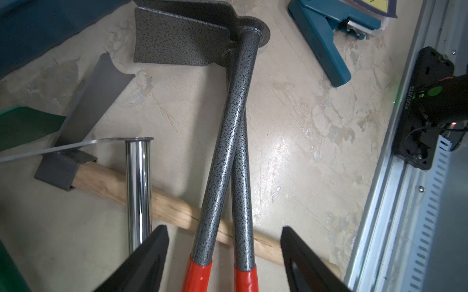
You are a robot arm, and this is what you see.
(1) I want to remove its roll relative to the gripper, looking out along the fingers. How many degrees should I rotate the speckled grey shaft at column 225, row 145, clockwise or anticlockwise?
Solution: Turn it anticlockwise by 14 degrees
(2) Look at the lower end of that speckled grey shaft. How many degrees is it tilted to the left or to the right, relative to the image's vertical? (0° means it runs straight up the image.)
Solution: Left by 11 degrees
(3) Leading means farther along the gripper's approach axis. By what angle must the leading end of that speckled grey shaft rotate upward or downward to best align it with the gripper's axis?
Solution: Turn it down by 61 degrees
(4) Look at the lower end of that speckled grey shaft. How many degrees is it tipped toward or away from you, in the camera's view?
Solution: Toward by 2 degrees
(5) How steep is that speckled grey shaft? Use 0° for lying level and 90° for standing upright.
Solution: 4 degrees
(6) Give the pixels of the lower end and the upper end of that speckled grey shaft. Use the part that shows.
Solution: column 201, row 265 and column 249, row 27
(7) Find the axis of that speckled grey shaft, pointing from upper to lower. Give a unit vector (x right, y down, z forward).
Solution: (-0.21, 0.98, -0.03)
